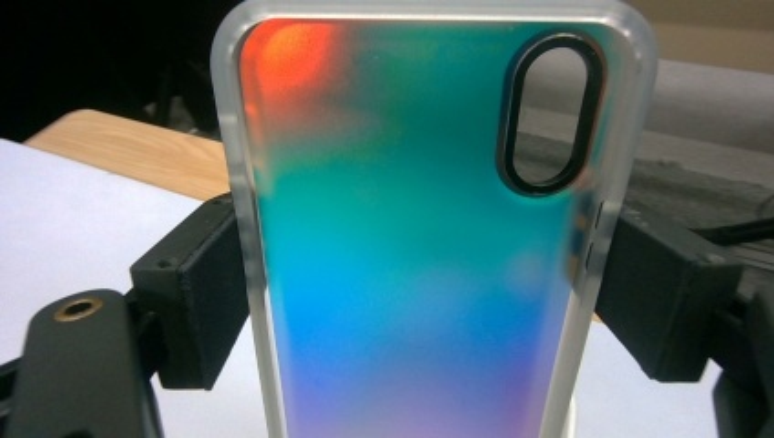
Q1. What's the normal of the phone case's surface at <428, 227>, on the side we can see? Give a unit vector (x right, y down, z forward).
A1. [-0.01, 0.36, -0.93]

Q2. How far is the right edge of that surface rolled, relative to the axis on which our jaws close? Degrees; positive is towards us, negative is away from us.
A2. 1

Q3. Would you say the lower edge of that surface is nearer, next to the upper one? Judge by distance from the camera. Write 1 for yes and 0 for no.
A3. 0

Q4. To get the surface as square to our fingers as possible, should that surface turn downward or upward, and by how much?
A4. turn it up by 4°

